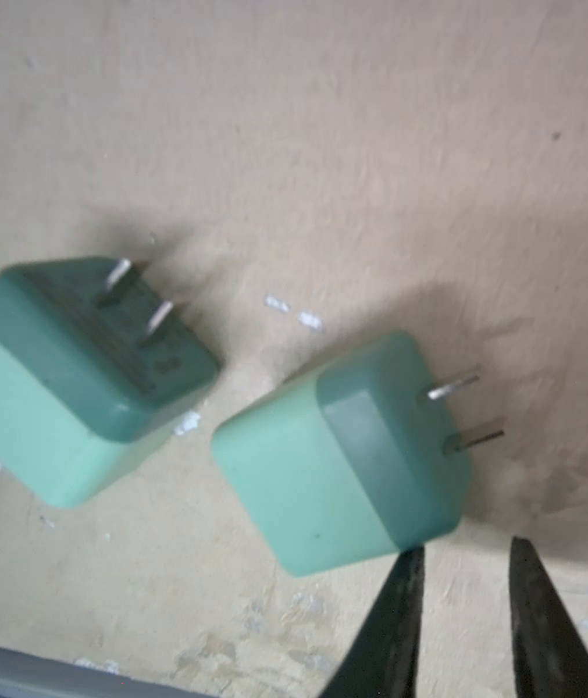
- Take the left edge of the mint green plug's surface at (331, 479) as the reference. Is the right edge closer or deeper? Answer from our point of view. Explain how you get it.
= Normal (right, down, forward): [-0.52, 0.26, -0.81]
Result: closer
